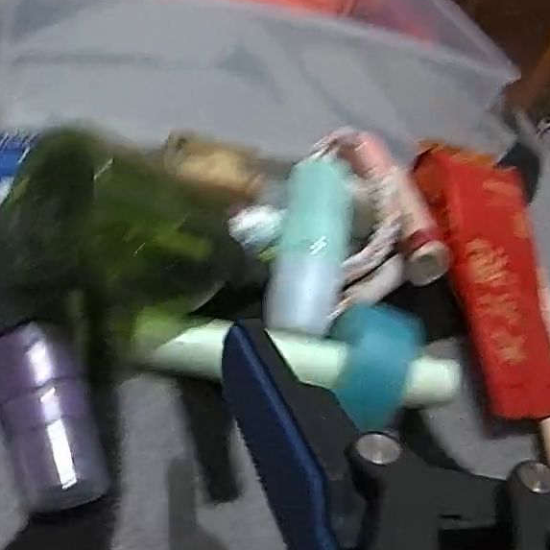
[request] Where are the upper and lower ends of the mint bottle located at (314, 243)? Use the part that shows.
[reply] (327, 151) and (296, 335)
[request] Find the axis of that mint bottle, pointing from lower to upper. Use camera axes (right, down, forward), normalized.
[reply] (0.18, -0.83, 0.52)
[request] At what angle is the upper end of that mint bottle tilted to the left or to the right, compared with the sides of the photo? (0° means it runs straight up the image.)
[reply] To the right by 9 deg
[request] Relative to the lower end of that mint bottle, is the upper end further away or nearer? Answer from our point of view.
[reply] Further away
